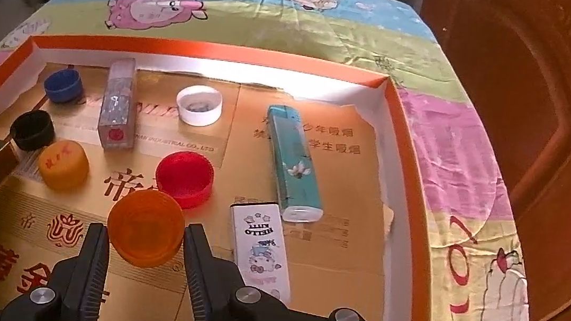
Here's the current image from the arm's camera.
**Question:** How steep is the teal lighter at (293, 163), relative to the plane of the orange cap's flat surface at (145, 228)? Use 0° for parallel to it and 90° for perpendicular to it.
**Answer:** 23 degrees

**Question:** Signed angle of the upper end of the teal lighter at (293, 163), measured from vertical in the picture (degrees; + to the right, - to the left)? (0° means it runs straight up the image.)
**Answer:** -12

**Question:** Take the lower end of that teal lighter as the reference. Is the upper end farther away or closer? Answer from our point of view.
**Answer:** Farther away

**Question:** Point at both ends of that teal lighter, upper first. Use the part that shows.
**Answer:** (279, 103) and (304, 223)

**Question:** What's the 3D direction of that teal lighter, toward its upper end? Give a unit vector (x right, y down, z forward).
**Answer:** (-0.15, -0.73, 0.67)

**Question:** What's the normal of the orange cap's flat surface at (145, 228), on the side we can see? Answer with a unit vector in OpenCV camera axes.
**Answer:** (0.27, -0.34, -0.90)

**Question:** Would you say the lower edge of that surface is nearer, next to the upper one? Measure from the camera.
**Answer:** Yes

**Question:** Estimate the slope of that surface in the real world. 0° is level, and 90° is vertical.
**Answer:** 17 degrees

